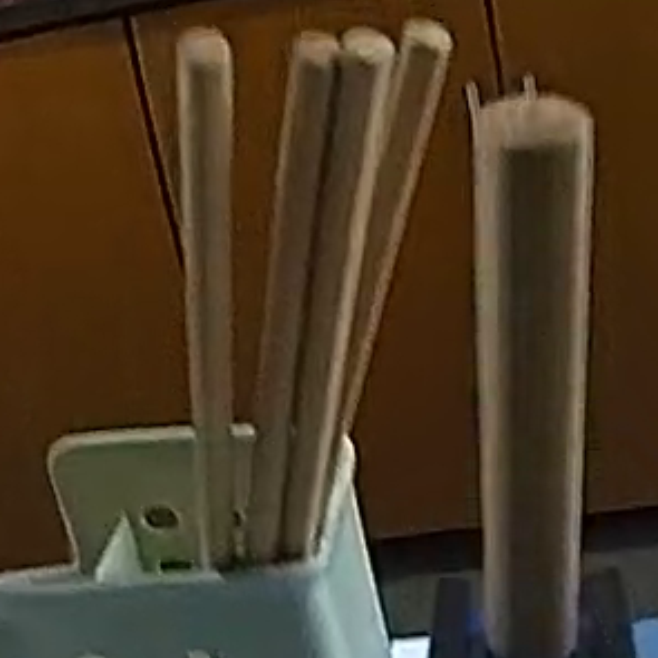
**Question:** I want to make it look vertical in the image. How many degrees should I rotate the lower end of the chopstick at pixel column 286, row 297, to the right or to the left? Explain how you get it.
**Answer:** Ends: lower column 258, row 562; upper column 320, row 32
Result: turn it to the right by 7 degrees

